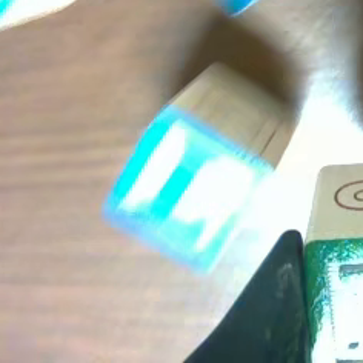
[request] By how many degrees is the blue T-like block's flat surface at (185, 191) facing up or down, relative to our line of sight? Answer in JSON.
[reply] {"direction": "down", "degrees": 32}
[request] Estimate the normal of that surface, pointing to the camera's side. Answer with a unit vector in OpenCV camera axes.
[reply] [-0.37, 0.48, -0.79]
